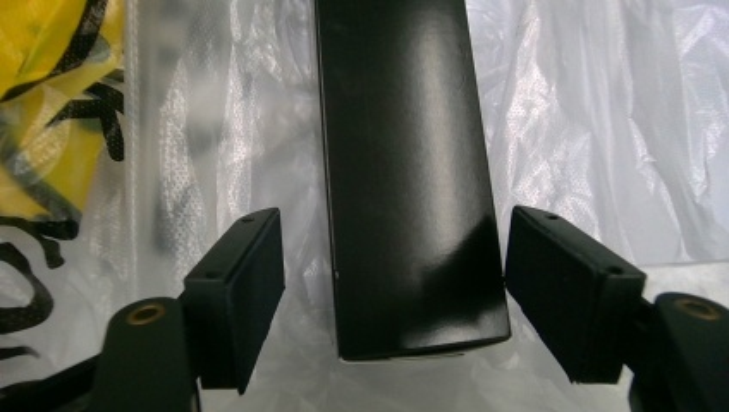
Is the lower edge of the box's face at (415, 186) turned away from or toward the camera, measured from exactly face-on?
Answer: toward
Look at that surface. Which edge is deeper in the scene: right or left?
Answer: right
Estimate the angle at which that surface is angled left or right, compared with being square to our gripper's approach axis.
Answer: right by 9 degrees
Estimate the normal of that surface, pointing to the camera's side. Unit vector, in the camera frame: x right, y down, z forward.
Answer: (0.14, -0.15, -0.98)
